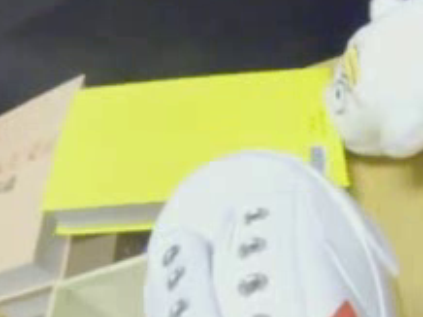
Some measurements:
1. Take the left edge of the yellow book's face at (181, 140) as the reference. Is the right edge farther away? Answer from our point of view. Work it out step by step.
Normal (right, down, forward): [-0.10, -0.65, -0.75]
Result: no
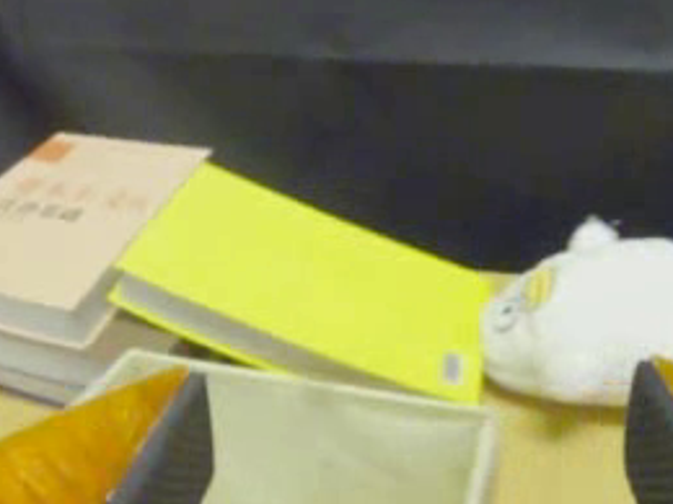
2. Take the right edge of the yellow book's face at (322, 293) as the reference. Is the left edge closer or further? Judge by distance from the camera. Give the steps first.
Normal (right, down, forward): [0.37, -0.67, -0.65]
Result: closer
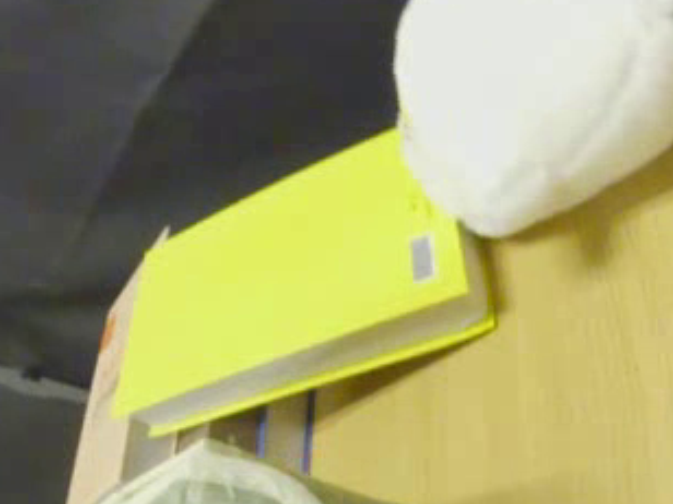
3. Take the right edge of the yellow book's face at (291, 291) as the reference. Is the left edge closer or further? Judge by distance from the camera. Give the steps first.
Normal (right, down, forward): [-0.53, -0.56, -0.64]
Result: further
